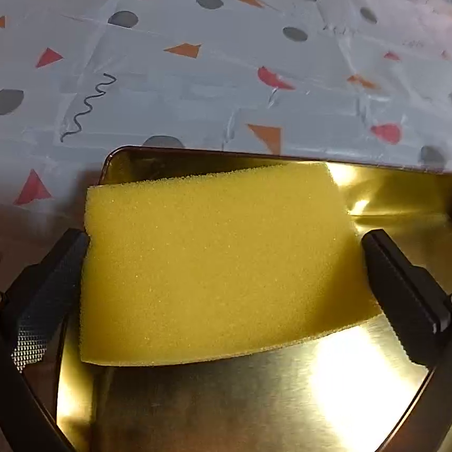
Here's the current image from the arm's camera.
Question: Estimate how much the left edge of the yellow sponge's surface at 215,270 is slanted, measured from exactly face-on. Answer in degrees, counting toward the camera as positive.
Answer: 1

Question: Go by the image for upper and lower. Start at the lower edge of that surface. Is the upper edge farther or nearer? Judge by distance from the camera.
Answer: farther

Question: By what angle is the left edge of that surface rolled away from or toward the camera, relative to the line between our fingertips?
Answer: 2° toward

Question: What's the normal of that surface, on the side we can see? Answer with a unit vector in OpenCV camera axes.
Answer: [0.05, -0.39, -0.92]

